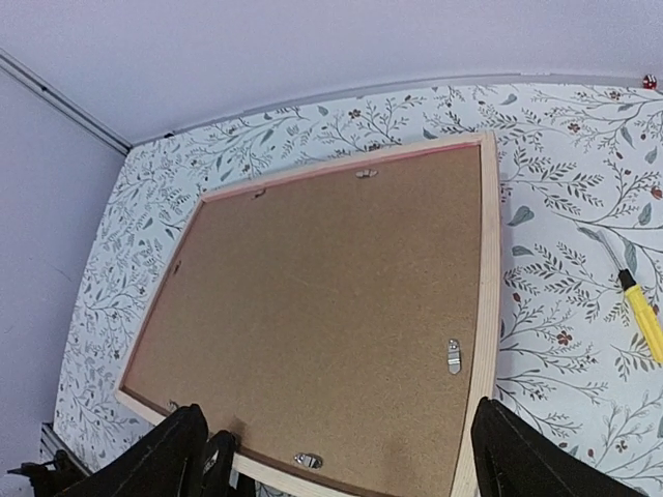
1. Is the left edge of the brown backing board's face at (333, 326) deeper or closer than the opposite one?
deeper
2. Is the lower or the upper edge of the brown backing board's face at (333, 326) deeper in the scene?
upper
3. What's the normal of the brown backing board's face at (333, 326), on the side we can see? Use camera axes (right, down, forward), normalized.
[-0.49, -0.50, -0.71]
